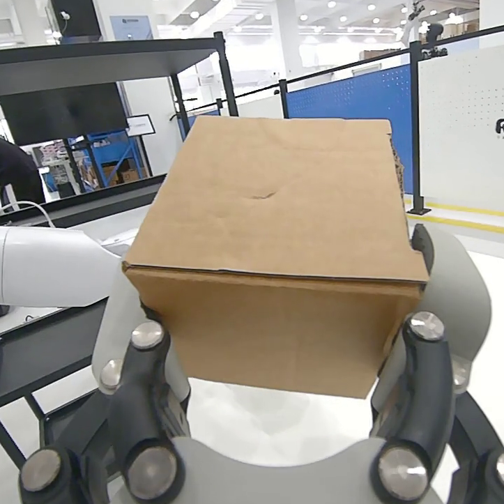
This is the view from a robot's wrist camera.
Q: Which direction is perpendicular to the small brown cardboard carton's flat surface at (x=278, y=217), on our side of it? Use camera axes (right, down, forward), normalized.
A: [-0.11, -0.60, -0.79]
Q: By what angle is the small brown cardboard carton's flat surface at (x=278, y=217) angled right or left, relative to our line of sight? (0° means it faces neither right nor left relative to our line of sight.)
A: left by 4°
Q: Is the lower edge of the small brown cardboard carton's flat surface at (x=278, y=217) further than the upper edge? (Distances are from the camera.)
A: nope
